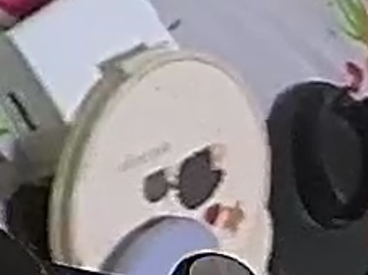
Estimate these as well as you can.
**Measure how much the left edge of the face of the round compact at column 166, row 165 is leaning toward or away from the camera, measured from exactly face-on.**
toward by 44 deg

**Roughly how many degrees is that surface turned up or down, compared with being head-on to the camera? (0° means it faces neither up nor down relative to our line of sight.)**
down by 2 deg

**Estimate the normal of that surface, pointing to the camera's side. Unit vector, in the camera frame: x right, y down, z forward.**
x=0.70, y=0.00, z=-0.71

